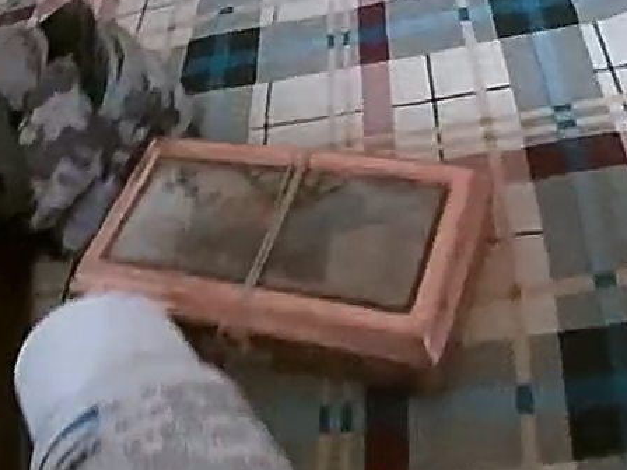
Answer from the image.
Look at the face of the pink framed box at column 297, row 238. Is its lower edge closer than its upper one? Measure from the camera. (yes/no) yes
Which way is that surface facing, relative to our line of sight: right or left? left
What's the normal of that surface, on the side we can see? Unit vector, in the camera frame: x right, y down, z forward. [-0.21, -0.61, -0.76]
